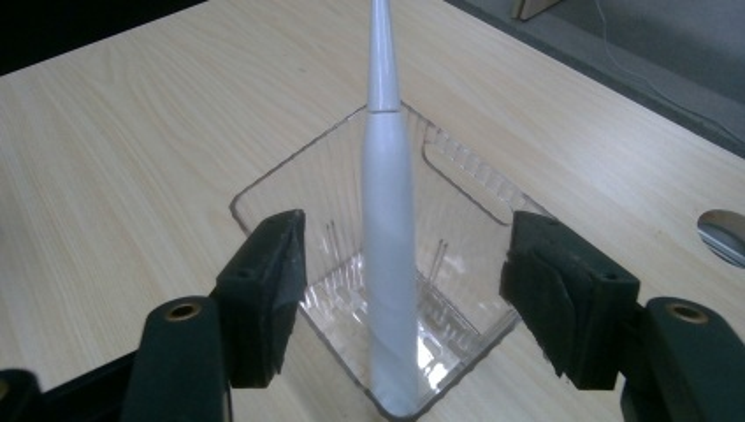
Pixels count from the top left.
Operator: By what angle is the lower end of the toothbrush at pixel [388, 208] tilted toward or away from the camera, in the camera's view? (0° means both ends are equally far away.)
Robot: away from the camera by 8°
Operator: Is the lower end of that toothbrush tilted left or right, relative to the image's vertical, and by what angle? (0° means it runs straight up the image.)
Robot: right by 2°
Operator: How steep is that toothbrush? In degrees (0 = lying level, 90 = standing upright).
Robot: 40°
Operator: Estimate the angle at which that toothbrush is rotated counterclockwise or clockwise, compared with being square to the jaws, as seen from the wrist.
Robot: counterclockwise by 3°
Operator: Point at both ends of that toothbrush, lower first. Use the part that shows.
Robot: [395, 416] and [380, 0]
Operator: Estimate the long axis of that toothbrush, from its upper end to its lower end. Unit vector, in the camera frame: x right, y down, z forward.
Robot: (0.04, 0.99, 0.11)
